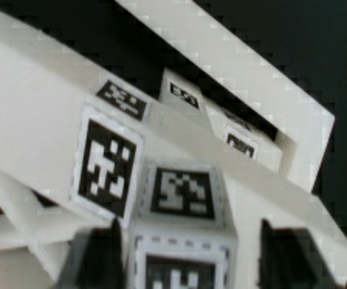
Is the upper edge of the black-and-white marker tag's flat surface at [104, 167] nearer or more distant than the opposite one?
Nearer

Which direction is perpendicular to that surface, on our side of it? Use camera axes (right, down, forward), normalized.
x=-0.04, y=0.32, z=-0.95

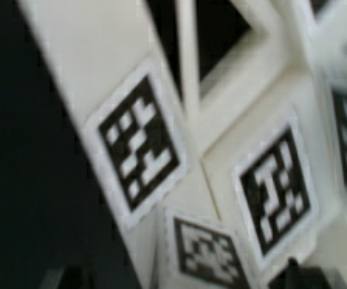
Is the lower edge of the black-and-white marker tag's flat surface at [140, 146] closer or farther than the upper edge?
Farther

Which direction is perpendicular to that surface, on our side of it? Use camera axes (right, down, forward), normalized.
x=0.08, y=0.24, z=-0.97

